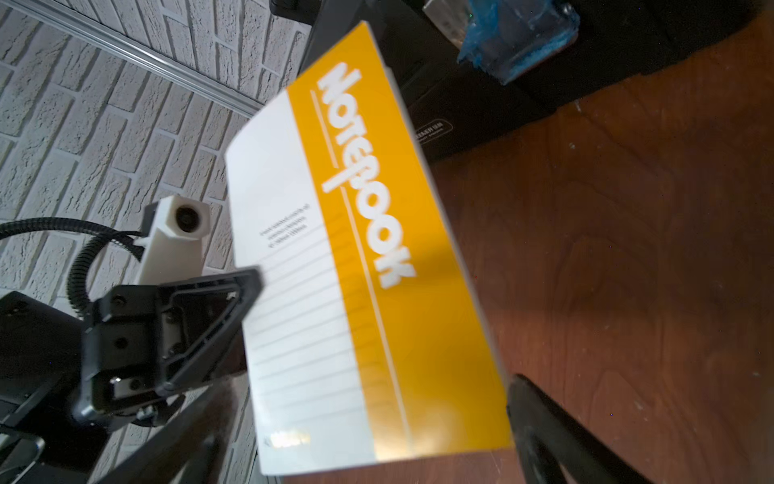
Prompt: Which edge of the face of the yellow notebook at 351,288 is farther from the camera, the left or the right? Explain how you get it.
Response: Normal (right, down, forward): (-0.46, -0.11, -0.88)
Result: left

